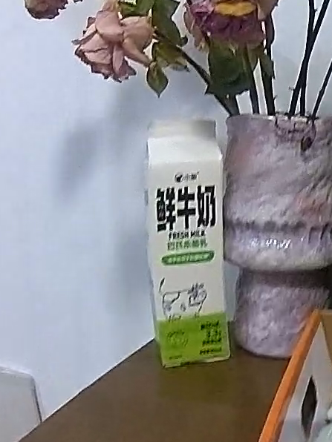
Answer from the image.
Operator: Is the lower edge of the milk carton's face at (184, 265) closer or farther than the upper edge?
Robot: Farther.
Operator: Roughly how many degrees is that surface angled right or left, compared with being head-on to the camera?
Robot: 7° right.
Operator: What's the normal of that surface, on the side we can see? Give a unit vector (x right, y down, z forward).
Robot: [0.09, 0.14, -0.99]
